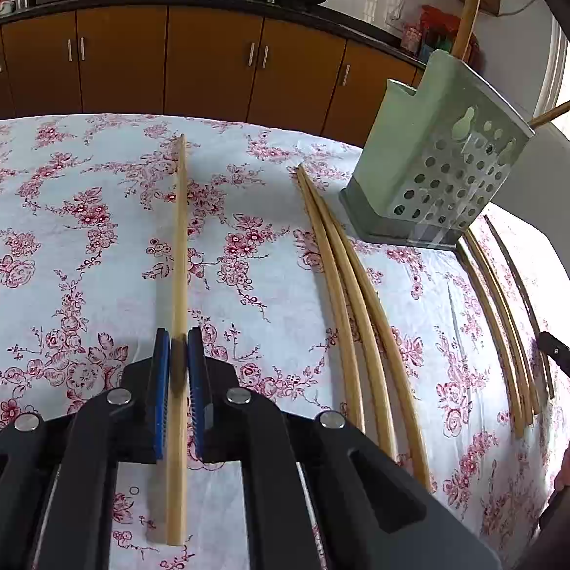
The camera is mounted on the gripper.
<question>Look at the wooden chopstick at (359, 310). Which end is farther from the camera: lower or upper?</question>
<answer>the upper end</answer>
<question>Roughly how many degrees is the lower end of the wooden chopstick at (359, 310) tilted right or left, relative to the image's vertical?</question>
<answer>16 degrees right</answer>
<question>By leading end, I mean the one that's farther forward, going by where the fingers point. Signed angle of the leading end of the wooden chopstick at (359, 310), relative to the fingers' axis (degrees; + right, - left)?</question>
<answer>2</answer>
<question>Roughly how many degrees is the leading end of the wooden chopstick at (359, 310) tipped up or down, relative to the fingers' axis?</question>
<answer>36 degrees up</answer>
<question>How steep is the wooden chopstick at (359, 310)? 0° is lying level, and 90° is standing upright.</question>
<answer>0 degrees</answer>
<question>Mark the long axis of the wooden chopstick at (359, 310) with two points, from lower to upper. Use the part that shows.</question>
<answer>(389, 462) and (301, 164)</answer>
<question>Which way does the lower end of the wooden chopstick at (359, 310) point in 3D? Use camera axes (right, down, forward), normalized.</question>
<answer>x=0.18, y=0.82, z=-0.54</answer>
